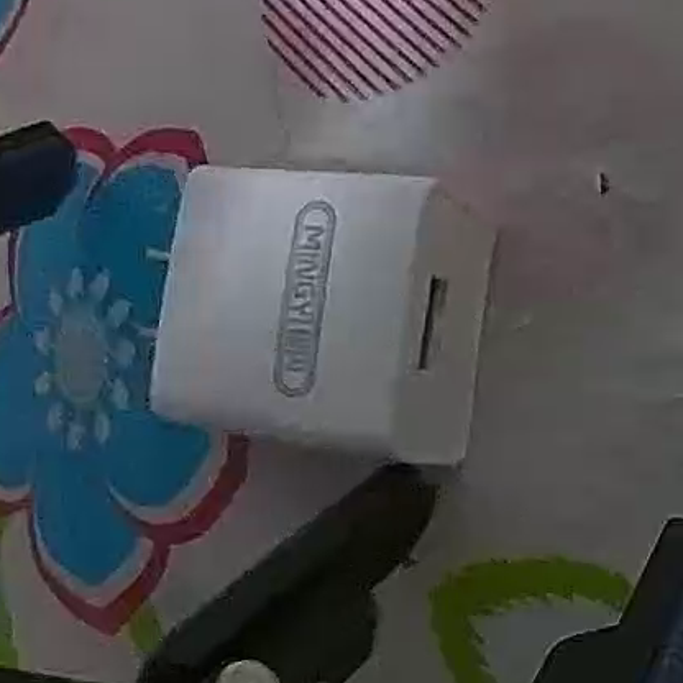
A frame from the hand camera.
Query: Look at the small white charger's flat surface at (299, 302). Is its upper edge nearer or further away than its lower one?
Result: Further away.
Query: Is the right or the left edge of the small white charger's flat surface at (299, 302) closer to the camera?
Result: The right edge.
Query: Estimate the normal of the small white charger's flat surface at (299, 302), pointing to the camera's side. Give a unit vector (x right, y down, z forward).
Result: [-0.50, -0.12, -0.86]
